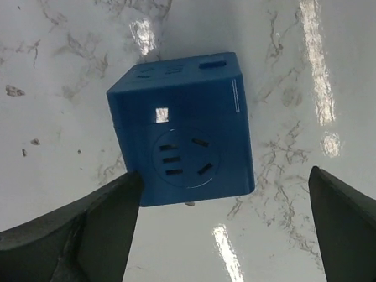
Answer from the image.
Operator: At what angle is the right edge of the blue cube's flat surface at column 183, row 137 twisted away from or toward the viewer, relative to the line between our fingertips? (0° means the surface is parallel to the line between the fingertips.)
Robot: Away from the viewer by 1 degree.
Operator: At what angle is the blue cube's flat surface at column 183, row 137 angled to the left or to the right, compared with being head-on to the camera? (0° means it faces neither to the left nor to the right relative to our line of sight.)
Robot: To the left by 7 degrees.
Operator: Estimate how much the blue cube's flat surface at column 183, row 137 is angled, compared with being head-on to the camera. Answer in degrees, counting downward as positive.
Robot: 21
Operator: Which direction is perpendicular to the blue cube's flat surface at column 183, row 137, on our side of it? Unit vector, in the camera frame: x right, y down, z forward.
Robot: (-0.10, 0.37, -0.92)
